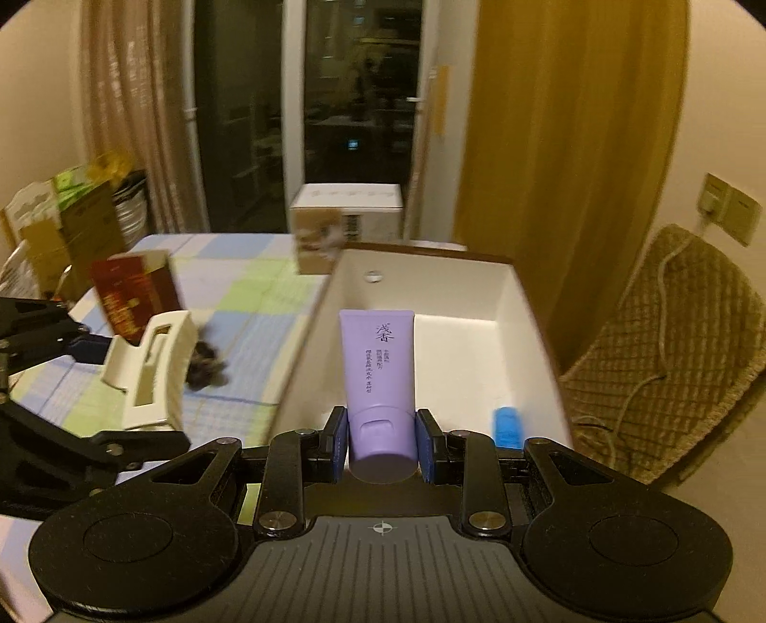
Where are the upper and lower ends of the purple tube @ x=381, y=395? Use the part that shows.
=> x=377, y=307 and x=384, y=483
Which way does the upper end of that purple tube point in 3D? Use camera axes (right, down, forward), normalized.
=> (-0.04, -0.72, 0.69)
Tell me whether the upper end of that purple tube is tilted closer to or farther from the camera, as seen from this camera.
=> Farther from the camera
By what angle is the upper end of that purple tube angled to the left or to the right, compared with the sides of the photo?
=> 2 degrees to the left
